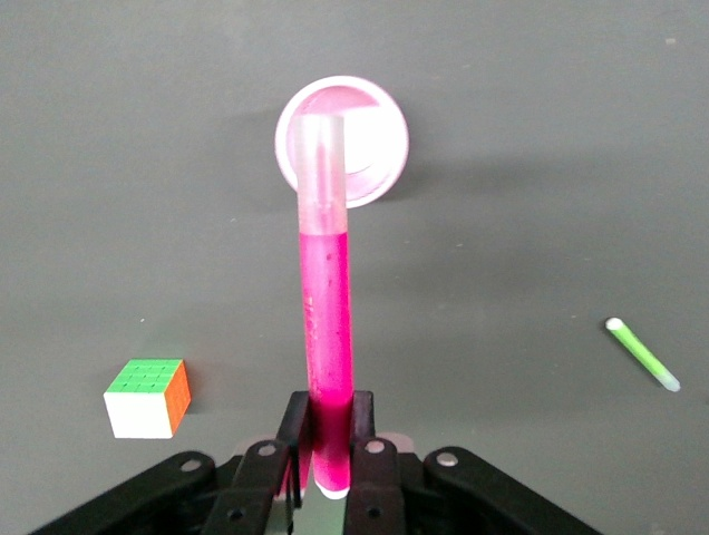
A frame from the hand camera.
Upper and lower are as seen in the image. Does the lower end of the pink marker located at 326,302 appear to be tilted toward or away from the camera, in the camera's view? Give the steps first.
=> Ends: lower 334,498; upper 319,115
Axis, upper to lower (right, down, forward): (0.02, 0.98, 0.18)
Result: Away.
